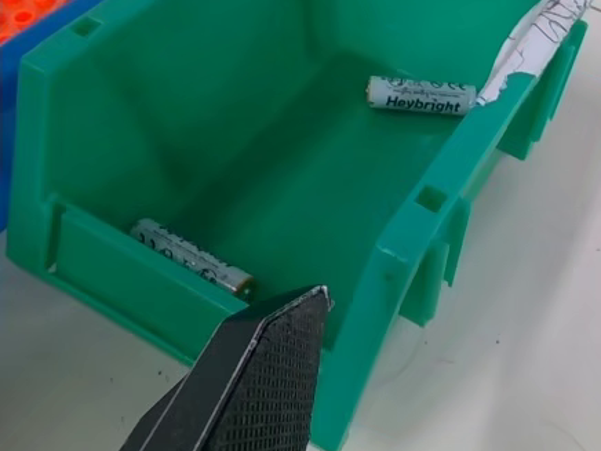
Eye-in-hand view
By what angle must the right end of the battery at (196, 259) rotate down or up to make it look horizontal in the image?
Turn it 29° up
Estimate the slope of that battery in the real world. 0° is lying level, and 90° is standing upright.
1°
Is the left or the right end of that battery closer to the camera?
The right end
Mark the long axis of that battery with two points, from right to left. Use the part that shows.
(254, 292) and (134, 224)
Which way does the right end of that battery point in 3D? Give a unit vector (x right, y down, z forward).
x=0.81, y=0.43, z=-0.41
